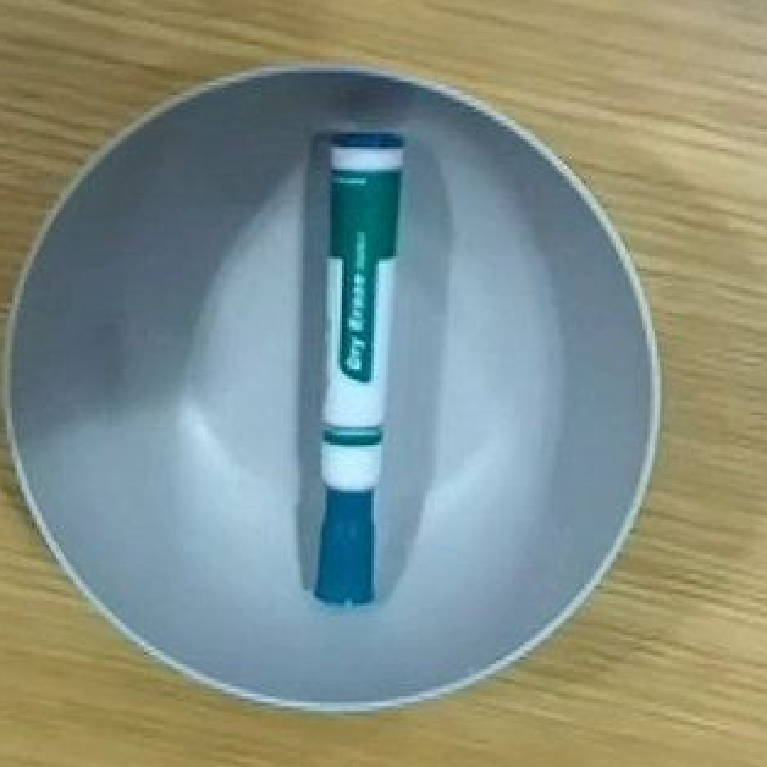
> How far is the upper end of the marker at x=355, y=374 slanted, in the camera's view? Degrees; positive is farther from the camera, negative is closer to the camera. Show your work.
Ends: upper x=366, y=132; lower x=344, y=604
Axis, lower to upper (right, down, forward): [0.05, -0.96, -0.26]
Result: -15
